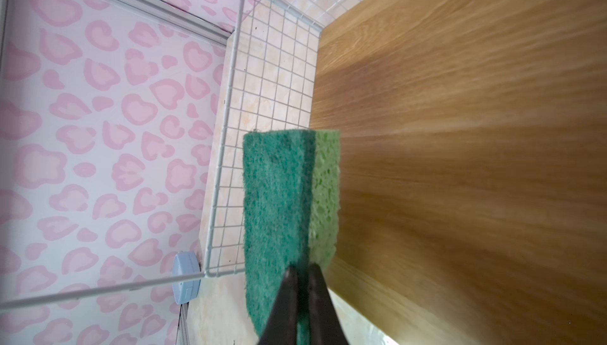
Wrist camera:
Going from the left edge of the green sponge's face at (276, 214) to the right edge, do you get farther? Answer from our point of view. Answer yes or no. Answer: No.
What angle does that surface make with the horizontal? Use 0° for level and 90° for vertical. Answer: 9 degrees.
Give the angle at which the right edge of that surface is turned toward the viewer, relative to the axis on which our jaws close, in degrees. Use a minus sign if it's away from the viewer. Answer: 54
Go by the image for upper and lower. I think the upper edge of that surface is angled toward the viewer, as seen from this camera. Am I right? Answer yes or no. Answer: Yes.
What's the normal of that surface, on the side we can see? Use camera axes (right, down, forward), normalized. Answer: (-0.80, 0.07, -0.59)
